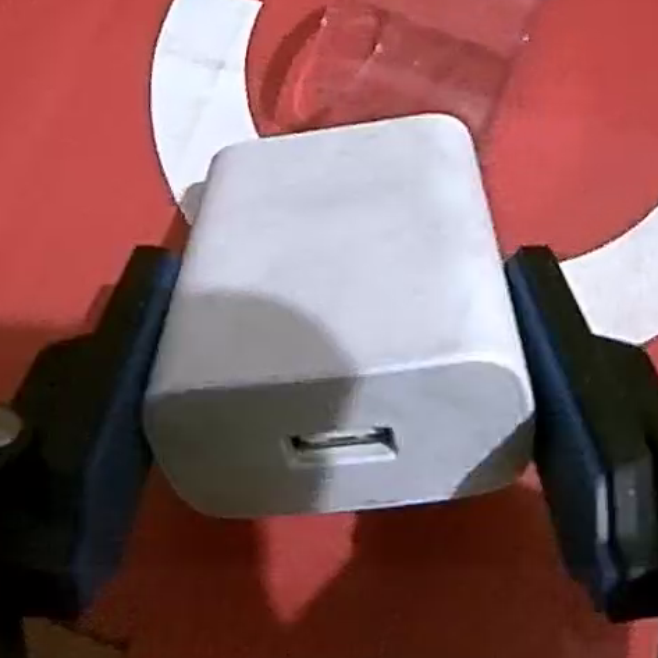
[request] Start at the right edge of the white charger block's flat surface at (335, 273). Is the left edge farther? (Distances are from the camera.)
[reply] Yes
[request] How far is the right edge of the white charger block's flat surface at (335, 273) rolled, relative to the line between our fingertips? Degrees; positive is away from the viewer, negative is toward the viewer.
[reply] -7
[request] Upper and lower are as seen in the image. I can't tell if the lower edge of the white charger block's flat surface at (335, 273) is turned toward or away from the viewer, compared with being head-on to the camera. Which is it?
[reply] Toward the viewer
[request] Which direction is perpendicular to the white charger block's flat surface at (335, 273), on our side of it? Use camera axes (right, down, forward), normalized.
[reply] x=-0.12, y=-0.70, z=-0.71
